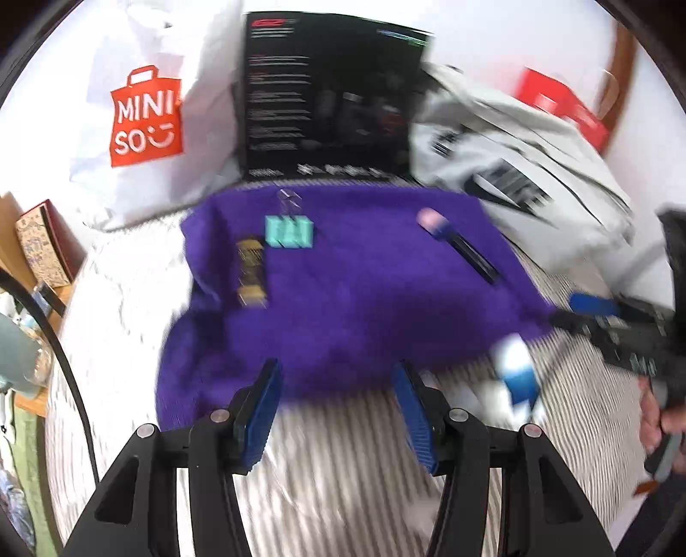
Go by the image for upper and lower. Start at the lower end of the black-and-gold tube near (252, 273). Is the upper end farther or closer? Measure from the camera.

Farther.

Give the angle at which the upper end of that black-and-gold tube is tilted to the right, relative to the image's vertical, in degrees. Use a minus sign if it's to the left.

-2

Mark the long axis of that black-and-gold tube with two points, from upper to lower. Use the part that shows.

(251, 238) and (253, 308)

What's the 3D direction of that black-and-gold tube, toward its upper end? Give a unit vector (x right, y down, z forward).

(-0.23, -0.79, 0.57)

